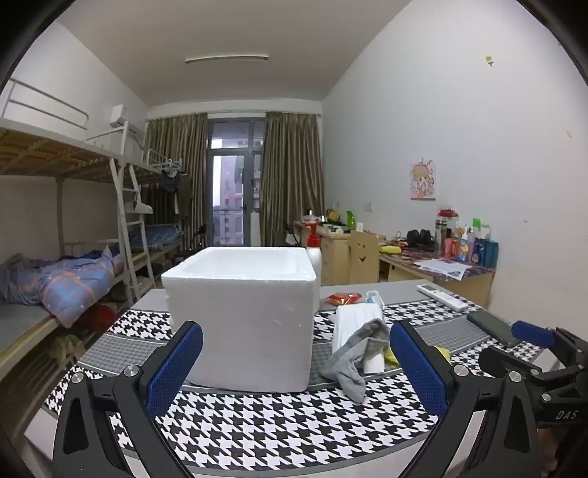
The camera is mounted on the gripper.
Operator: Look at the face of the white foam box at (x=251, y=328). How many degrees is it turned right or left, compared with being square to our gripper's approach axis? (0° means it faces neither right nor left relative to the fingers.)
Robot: 2 degrees right
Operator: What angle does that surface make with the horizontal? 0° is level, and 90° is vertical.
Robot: 90 degrees
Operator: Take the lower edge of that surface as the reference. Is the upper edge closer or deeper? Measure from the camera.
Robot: closer
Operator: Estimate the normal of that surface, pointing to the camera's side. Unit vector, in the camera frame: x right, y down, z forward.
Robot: x=0.03, y=0.14, z=-0.99
